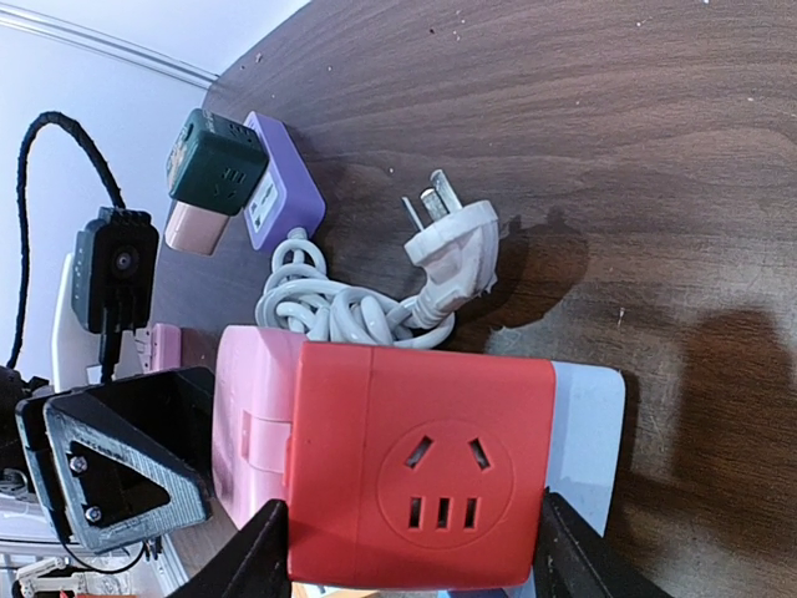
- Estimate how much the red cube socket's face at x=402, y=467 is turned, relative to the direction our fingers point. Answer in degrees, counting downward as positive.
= -33
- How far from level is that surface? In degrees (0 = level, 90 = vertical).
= 52°
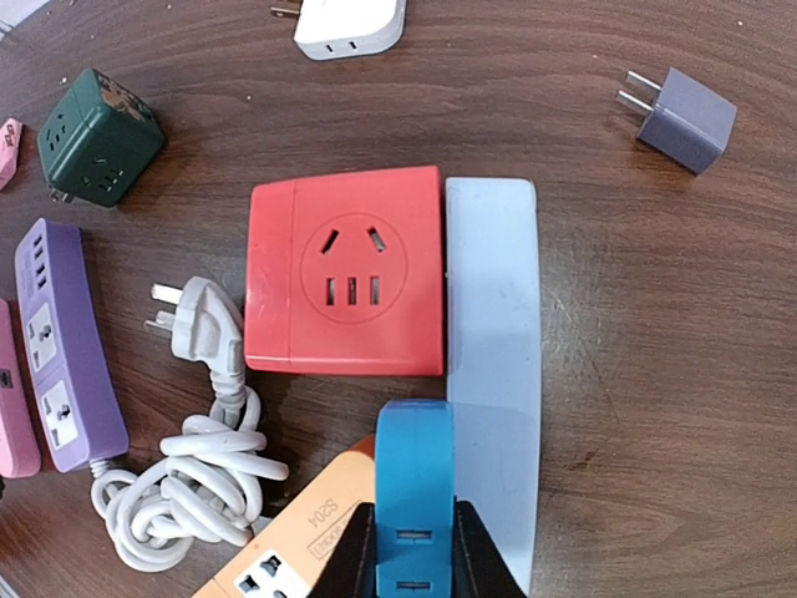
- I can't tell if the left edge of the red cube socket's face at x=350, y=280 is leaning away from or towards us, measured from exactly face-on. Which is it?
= away
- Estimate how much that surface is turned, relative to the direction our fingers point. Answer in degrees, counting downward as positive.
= -31
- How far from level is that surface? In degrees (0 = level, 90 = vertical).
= 2°
